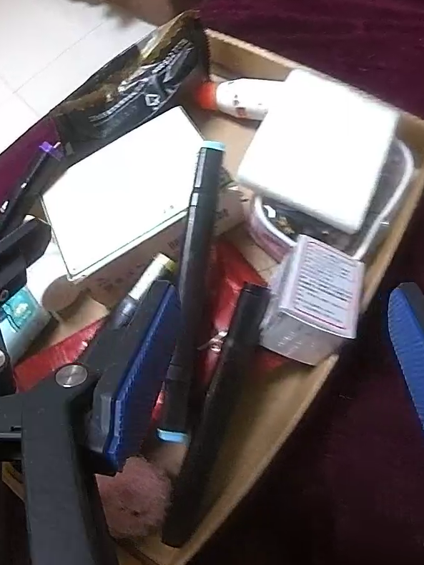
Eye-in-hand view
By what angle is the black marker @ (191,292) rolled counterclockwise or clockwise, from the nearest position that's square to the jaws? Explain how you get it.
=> Ends: upper (216,141); lower (173,443)
Axis, lower to upper (right, down, forward): (0.14, -0.97, 0.18)
Fingers: (0.15, -0.48, 0.86)
Result: 6 deg clockwise
